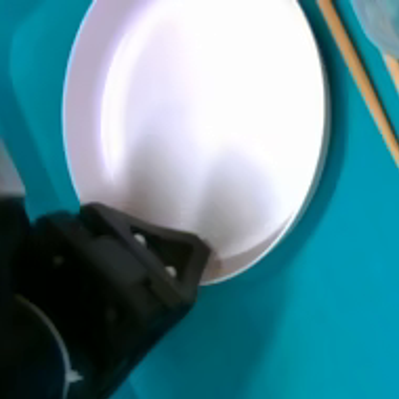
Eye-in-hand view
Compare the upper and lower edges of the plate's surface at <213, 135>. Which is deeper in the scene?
The upper edge

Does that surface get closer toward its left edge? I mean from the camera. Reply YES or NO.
NO

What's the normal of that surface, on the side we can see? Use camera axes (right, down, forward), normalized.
(-0.68, -0.08, -0.73)

